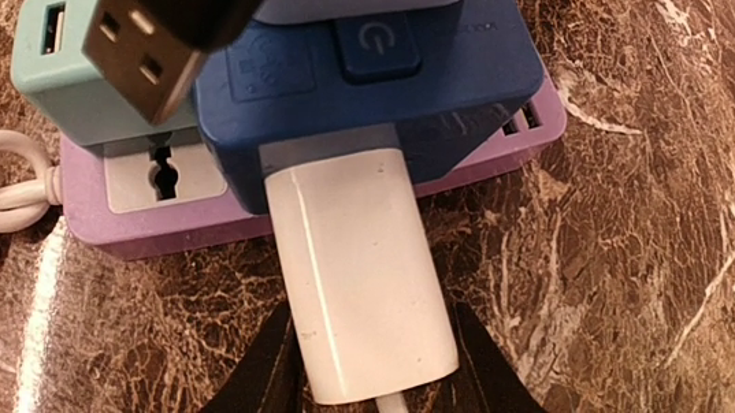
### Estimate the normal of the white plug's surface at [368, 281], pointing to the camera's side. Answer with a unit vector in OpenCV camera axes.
(0.15, -0.07, -0.99)

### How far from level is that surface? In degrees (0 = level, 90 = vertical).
8 degrees.

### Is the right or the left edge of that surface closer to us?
The left edge.

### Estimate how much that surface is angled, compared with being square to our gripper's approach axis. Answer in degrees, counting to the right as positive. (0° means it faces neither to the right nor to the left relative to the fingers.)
14

